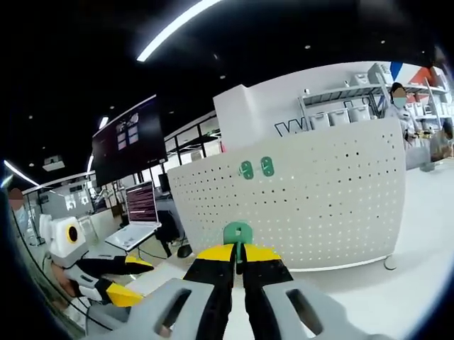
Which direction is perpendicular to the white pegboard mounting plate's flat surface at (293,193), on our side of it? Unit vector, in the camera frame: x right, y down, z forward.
[-0.51, 0.17, -0.84]

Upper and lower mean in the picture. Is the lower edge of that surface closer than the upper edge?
no

